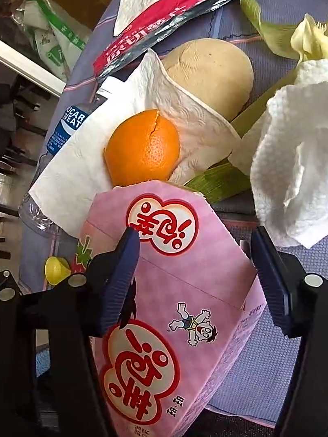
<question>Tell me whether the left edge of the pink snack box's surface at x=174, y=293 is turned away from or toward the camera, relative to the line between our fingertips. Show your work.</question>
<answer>Normal (right, down, forward): [-0.51, -0.17, -0.84]
Line between the fingertips: [0.99, 0.01, -0.12]
Result: away</answer>
